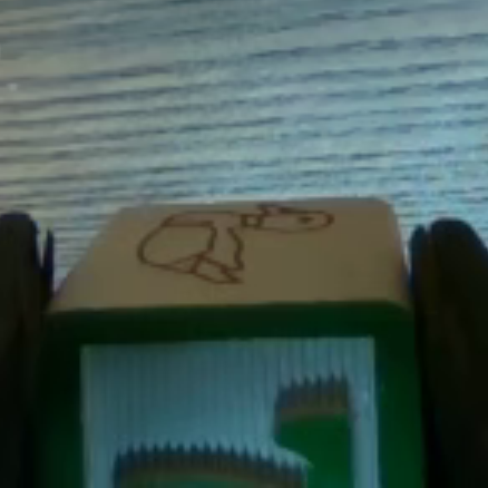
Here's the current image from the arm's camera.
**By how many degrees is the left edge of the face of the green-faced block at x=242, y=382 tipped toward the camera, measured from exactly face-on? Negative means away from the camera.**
-3

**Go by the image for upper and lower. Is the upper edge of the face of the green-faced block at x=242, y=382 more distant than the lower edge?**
nope

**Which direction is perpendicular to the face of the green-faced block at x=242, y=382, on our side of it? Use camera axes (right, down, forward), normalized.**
[-0.04, 0.31, -0.95]

